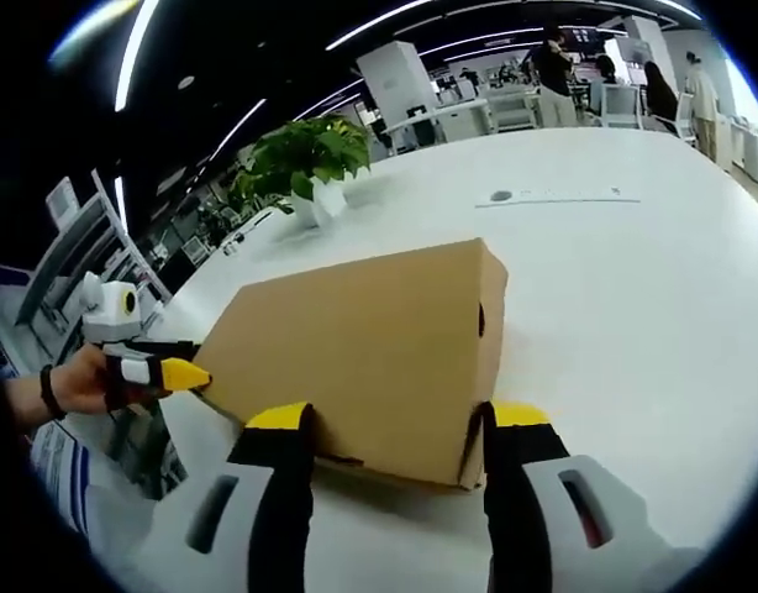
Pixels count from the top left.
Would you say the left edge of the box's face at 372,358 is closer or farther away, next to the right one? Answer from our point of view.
Farther away.
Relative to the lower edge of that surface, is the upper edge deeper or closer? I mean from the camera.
Deeper.
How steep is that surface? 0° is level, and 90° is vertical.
3°.
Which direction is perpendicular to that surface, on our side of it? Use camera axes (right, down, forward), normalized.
[-0.42, -0.66, -0.62]
